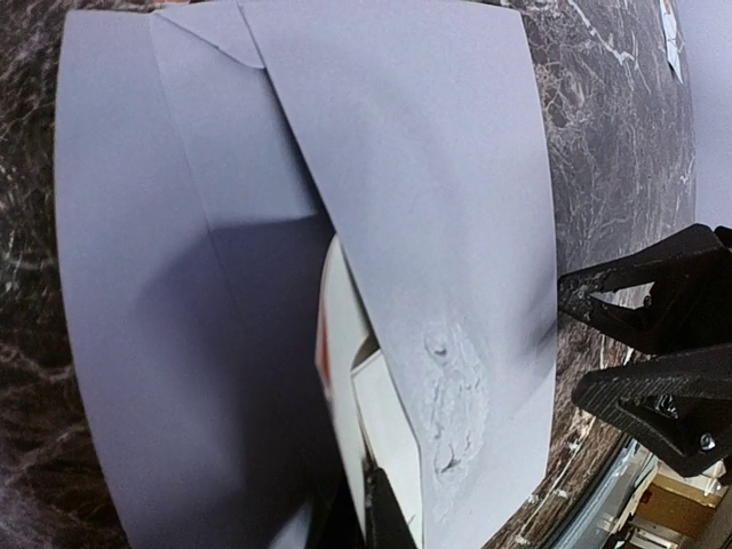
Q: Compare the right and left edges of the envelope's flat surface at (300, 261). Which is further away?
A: Right
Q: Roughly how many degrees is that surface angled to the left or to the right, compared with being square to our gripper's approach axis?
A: Right by 36°
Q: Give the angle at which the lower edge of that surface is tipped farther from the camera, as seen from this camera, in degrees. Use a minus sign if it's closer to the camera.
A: 8
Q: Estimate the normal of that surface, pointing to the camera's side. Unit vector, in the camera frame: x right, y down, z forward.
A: [0.59, 0.16, -0.79]
